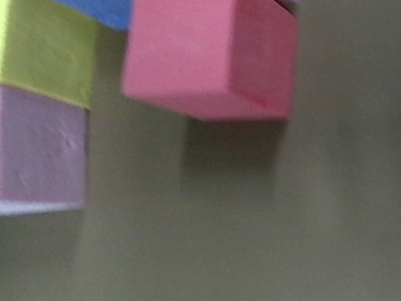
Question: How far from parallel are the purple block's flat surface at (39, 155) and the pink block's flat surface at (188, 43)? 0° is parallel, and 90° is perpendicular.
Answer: 84 degrees

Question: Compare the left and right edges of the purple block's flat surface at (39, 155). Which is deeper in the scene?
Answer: Right

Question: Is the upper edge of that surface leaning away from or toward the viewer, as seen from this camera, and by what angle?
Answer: Away by 6 degrees

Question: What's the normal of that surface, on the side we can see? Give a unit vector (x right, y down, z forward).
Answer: (0.87, -0.07, -0.49)

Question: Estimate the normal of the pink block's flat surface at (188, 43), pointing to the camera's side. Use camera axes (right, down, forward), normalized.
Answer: (-0.58, -0.14, -0.80)

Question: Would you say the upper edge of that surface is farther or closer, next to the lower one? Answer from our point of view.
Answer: Farther

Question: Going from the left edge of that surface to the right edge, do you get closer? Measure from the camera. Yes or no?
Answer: Yes

